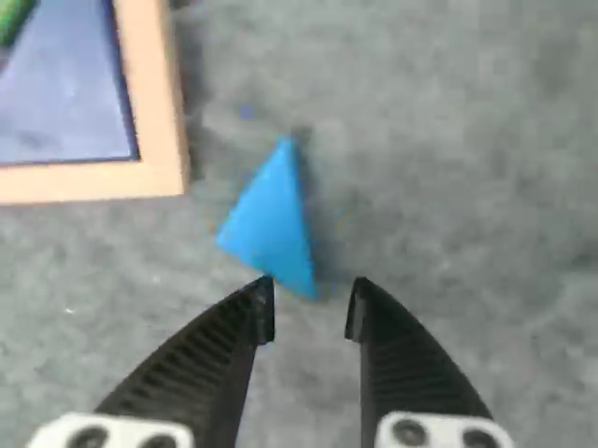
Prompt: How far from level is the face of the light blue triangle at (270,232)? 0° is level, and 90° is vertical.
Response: 2°

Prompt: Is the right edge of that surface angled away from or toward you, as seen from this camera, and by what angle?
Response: toward me by 4°

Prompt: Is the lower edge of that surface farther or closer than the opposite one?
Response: farther

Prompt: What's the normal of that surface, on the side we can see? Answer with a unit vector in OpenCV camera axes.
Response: (0.00, 0.42, -0.91)

